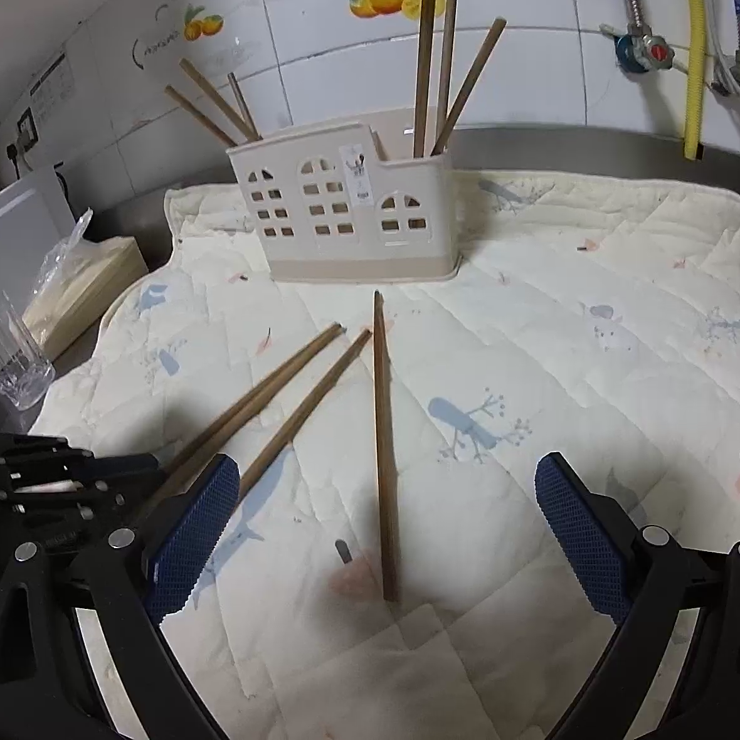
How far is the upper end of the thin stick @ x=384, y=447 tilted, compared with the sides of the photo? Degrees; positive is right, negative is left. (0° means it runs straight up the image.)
-3
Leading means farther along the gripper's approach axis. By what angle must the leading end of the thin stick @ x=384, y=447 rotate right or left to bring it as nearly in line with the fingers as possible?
Turn it right by 3°
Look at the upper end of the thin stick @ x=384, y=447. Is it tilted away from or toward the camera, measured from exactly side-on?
Away
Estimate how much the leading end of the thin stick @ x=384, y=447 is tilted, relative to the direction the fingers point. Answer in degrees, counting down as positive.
-26
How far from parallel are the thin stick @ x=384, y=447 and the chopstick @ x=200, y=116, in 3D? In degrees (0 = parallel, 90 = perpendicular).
80°
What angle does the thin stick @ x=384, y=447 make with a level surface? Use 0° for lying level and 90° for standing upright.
1°
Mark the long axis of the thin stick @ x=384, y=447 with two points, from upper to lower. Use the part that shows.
x=377, y=291 and x=393, y=602
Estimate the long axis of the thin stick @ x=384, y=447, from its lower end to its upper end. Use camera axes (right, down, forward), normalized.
[-0.01, -0.69, 0.72]
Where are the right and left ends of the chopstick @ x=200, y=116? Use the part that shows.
x=234, y=147 and x=165, y=87
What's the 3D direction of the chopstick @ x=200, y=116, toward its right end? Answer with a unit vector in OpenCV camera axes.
[0.60, 0.44, 0.67]
